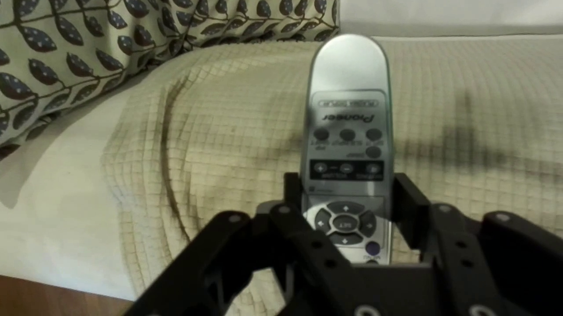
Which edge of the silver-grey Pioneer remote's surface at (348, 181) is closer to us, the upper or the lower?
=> The upper edge
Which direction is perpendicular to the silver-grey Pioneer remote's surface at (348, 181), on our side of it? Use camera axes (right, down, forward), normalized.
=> [-0.12, 0.17, -0.98]
